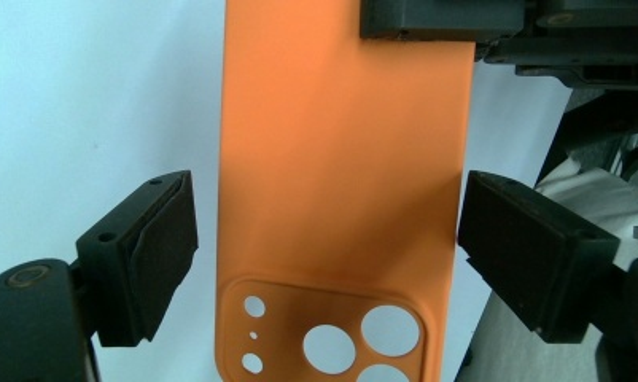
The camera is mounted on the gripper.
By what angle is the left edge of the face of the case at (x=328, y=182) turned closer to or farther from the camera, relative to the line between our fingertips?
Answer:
Farther from the camera by 6 degrees
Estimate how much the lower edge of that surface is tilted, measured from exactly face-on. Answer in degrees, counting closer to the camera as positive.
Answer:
-2
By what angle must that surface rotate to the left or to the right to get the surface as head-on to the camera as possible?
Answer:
Turn it to the right by 2 degrees
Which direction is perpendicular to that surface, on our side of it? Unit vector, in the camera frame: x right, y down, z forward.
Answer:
[-0.06, 0.07, -1.00]
